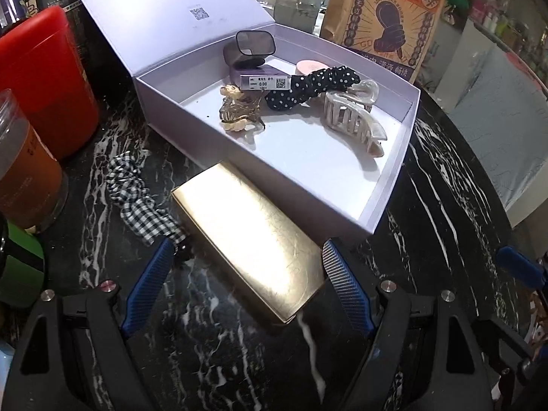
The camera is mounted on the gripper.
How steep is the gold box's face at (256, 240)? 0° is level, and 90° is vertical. 0°
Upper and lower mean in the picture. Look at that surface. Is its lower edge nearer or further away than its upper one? Nearer
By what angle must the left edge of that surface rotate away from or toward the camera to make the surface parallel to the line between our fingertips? Turn it 1° away from the camera
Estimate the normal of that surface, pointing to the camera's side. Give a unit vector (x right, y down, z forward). x=0.14, y=-0.46, z=-0.87
